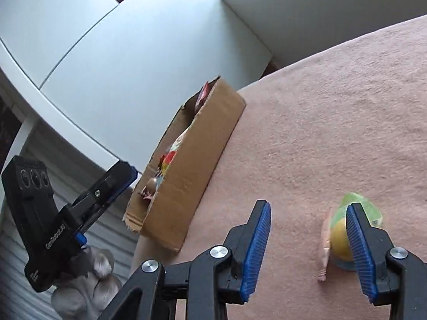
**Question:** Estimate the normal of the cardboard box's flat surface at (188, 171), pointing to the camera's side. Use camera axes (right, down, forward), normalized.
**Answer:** x=0.57, y=-0.01, z=-0.82

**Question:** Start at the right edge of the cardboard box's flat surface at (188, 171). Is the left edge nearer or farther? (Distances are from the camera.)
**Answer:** nearer

